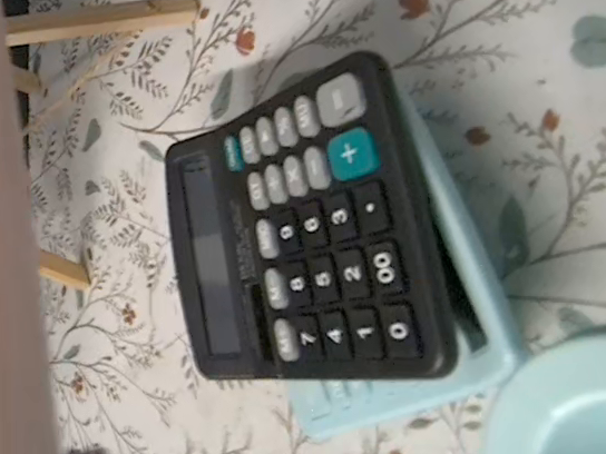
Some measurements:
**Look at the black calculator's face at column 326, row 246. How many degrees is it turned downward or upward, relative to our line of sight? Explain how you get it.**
Normal (right, down, forward): x=-0.79, y=0.03, z=-0.61
Result: down by 4°

